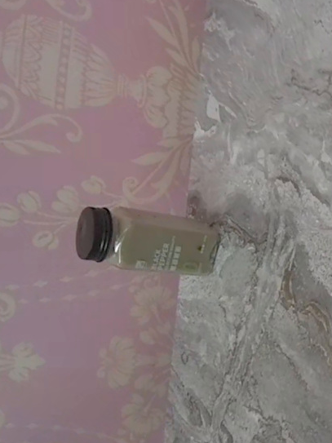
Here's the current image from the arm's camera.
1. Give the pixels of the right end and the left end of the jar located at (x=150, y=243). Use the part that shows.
(x=217, y=251) and (x=76, y=233)
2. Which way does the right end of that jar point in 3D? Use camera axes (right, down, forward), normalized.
(0.92, 0.14, 0.37)
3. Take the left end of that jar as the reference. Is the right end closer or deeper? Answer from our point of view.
deeper
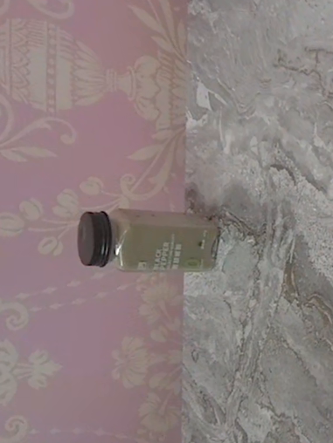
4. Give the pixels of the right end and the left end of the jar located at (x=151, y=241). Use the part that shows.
(x=219, y=243) and (x=76, y=239)
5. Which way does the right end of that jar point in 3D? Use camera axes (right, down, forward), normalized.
(0.93, 0.04, 0.37)
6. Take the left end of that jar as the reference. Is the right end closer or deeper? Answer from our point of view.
deeper
